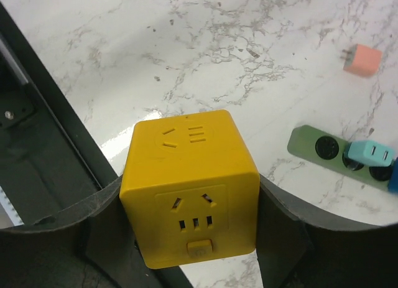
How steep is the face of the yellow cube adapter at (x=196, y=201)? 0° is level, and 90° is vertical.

36 degrees

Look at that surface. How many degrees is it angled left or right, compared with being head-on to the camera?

right by 8 degrees

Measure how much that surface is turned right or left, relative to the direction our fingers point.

right by 7 degrees

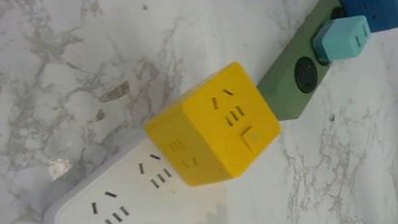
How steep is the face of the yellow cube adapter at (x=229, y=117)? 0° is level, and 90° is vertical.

13 degrees

